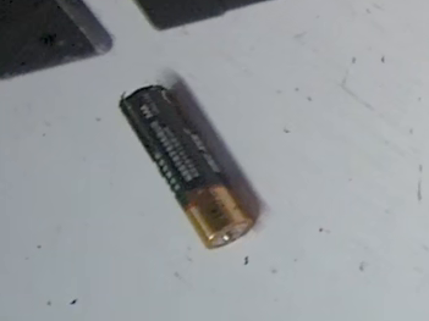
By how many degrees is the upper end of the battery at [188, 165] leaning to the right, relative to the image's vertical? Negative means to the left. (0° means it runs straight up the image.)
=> -32
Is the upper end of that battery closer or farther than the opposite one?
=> Farther
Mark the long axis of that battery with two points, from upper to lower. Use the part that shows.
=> [139, 89] and [235, 239]
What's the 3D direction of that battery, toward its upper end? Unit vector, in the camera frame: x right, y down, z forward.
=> (-0.45, -0.80, 0.40)
